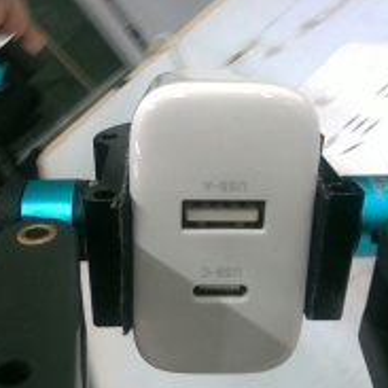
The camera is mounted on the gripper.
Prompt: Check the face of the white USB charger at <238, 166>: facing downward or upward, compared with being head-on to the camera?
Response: down

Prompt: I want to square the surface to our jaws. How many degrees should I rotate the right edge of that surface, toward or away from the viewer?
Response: turn it away from the viewer by 2°

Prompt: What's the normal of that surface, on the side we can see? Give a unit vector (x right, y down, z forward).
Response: x=0.03, y=0.28, z=-0.96

